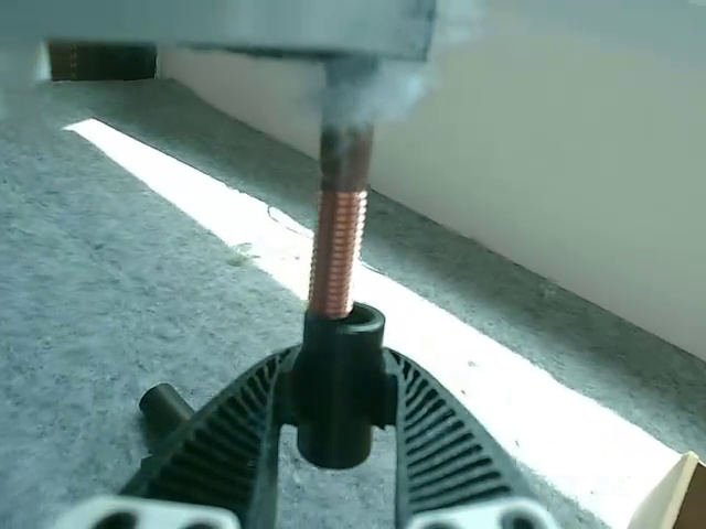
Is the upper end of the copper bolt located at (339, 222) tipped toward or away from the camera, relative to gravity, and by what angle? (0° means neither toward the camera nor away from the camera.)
Away by 6°
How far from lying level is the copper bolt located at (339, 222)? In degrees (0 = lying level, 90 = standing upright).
82°
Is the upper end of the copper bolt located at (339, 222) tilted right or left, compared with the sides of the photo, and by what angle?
Right by 7°
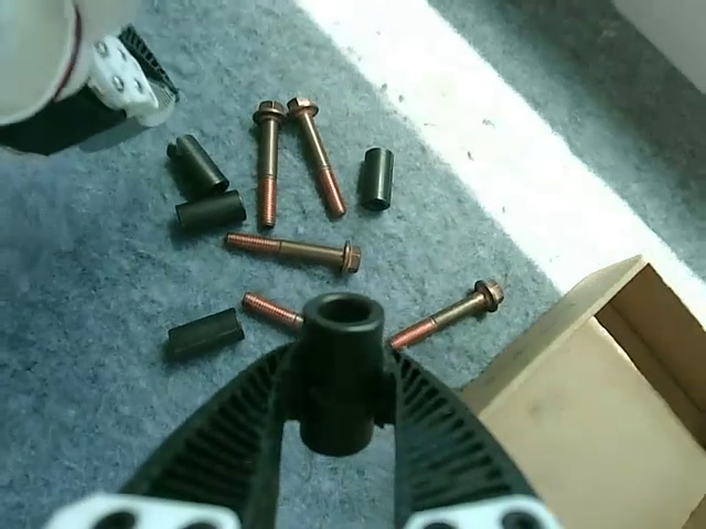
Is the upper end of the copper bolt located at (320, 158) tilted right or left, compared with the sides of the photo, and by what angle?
Left by 19°
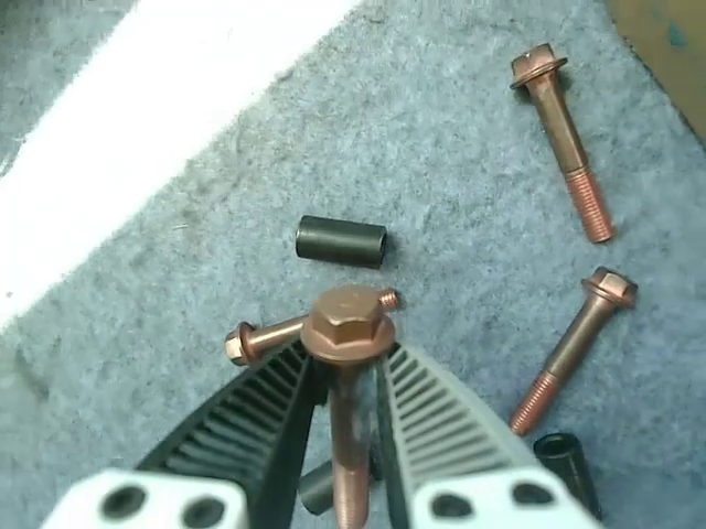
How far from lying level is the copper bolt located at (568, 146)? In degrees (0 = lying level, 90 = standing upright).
7°
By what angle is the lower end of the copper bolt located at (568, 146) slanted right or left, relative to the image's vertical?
Right by 21°
